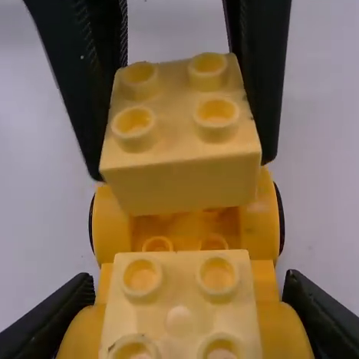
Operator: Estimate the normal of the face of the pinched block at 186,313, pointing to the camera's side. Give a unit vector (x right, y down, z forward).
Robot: (-0.07, -0.60, -0.80)
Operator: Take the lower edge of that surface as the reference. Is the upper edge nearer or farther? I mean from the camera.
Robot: Farther
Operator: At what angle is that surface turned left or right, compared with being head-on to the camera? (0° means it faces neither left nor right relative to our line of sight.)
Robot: 3° left
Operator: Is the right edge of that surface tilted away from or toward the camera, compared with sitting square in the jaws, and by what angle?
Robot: 2° toward
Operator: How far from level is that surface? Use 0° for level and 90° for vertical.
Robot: 2°
